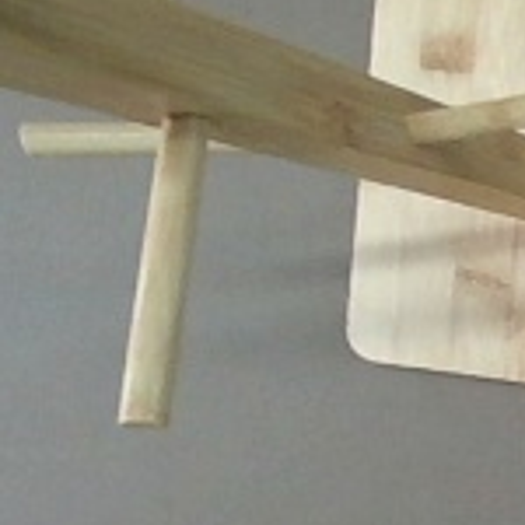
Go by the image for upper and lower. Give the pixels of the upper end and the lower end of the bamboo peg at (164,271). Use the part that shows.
(188,114) and (142,427)

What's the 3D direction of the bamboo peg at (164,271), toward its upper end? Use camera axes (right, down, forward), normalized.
[0.14, -0.92, 0.38]

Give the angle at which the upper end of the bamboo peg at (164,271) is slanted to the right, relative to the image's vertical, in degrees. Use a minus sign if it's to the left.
8

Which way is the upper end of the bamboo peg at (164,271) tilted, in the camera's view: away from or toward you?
away

